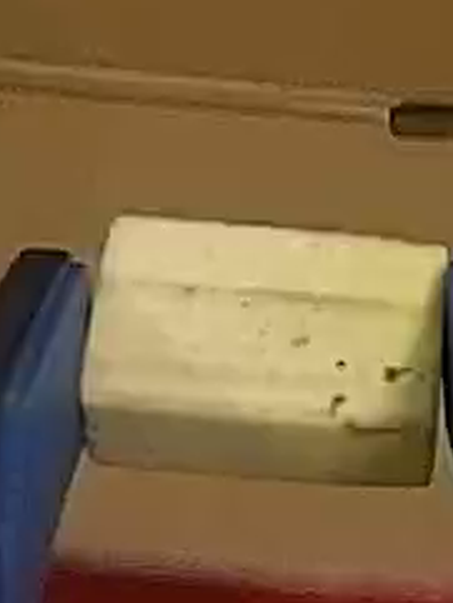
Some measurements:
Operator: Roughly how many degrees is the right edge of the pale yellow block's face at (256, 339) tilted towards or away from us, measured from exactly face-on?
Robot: away by 6°
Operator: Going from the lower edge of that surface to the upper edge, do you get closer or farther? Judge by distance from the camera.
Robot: farther
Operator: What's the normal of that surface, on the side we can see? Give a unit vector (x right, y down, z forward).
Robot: x=0.08, y=-0.66, z=-0.75
